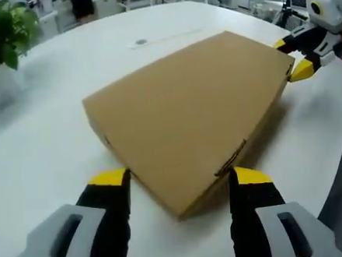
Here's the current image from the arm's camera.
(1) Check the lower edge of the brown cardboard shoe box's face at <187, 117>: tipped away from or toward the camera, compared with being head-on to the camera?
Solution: Toward.
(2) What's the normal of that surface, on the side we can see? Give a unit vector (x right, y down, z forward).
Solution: (-0.03, -0.59, -0.80)
